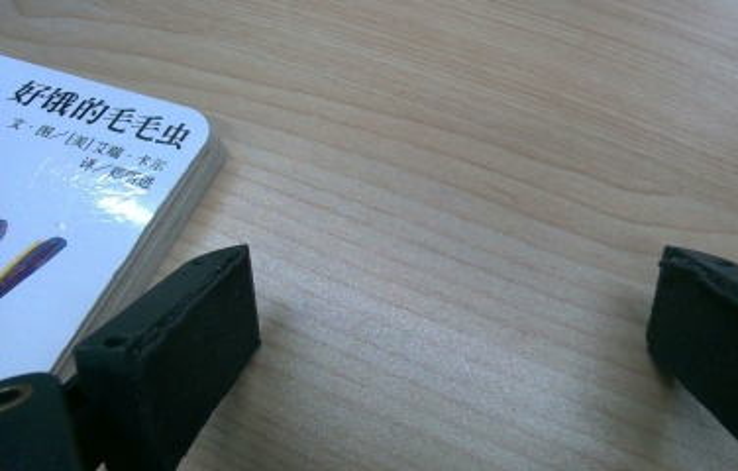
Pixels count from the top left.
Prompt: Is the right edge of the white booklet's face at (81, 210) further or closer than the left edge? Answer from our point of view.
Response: closer

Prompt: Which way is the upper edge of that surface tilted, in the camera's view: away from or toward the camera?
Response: away

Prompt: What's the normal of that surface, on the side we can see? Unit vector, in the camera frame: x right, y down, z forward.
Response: x=-0.07, y=-0.45, z=-0.89

